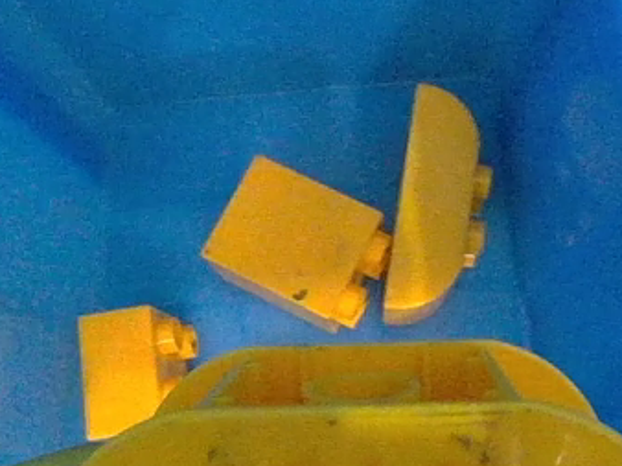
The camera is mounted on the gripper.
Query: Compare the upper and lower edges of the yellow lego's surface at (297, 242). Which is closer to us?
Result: lower
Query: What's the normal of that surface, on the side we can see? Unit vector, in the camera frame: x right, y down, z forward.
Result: x=-0.07, y=-0.20, z=-0.98
